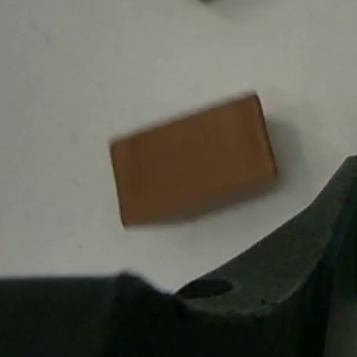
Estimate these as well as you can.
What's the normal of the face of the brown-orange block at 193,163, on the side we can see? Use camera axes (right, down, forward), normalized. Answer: (-0.45, -0.11, -0.88)
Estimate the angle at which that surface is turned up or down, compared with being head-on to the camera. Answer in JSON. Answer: {"direction": "up", "degrees": 8}
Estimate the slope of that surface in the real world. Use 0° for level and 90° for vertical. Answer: 3 degrees
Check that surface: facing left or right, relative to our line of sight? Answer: left
